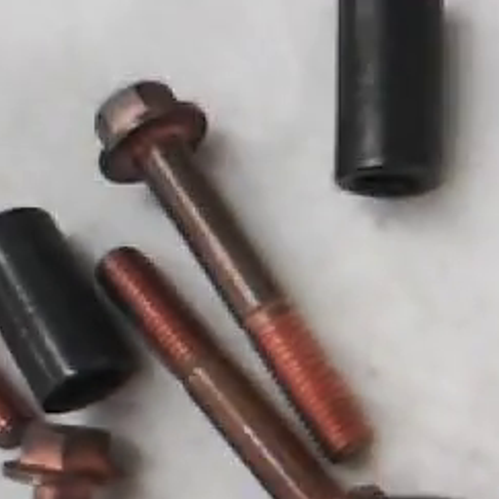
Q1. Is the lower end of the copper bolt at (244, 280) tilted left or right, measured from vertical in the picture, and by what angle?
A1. 33° right.

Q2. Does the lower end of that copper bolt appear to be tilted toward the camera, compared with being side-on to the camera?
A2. Yes.

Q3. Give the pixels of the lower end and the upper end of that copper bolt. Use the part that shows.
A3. (358, 453) and (119, 91)

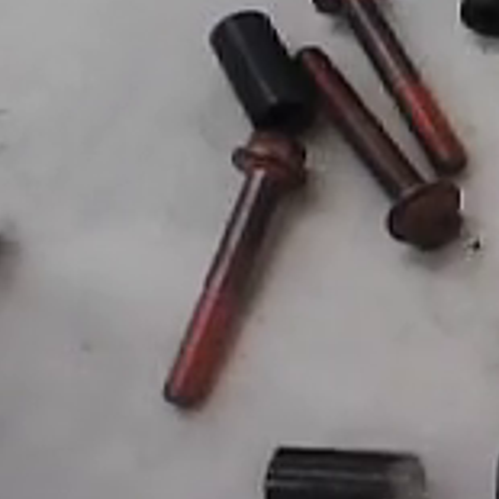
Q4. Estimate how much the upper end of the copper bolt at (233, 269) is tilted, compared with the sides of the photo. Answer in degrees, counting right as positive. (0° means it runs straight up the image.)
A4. 21

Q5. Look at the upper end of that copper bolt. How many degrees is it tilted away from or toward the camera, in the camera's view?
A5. 14° away from the camera.

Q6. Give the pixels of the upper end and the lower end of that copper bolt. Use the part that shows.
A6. (284, 135) and (180, 406)

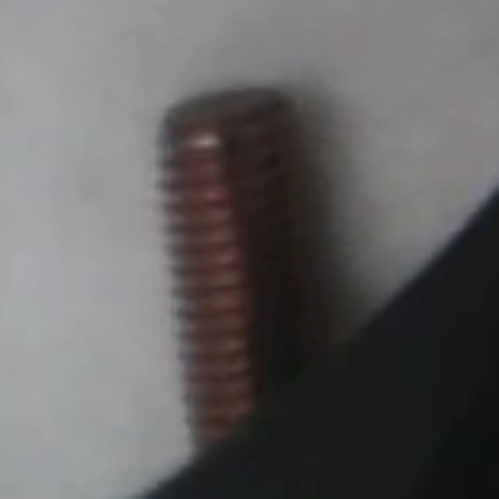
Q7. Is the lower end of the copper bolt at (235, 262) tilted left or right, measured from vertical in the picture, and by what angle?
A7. 2° right.

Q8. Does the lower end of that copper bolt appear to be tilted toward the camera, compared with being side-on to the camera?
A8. No.

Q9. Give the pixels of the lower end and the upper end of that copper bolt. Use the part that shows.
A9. (243, 442) and (229, 91)

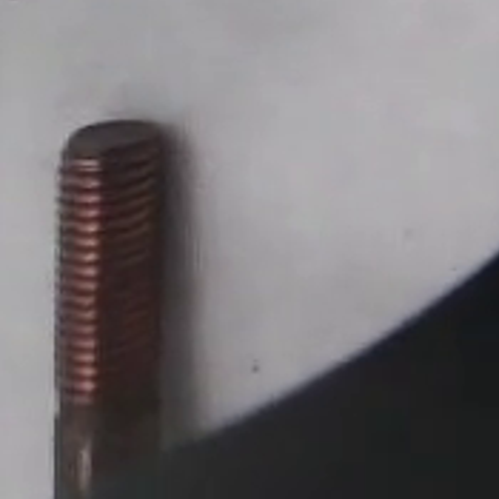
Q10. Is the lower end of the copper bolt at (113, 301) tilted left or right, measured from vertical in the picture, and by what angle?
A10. 2° left.

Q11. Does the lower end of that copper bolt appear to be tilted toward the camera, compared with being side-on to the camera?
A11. No.

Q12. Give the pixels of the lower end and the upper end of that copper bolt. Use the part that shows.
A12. (107, 493) and (120, 121)

